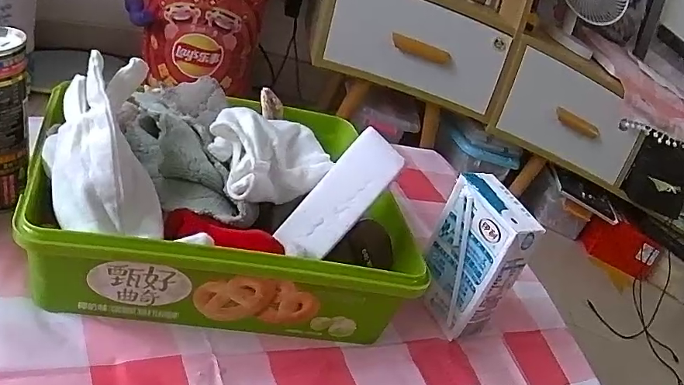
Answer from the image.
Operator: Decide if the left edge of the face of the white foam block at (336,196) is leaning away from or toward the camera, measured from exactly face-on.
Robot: Away
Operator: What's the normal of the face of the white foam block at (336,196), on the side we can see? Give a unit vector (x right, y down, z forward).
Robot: [-0.13, -0.02, -0.99]
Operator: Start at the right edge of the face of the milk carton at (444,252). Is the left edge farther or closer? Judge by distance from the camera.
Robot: Farther
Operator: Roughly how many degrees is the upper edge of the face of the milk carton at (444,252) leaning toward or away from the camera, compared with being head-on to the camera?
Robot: 6° toward
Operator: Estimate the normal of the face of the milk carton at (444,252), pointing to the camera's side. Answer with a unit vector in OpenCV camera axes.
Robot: [-0.77, 0.05, -0.64]
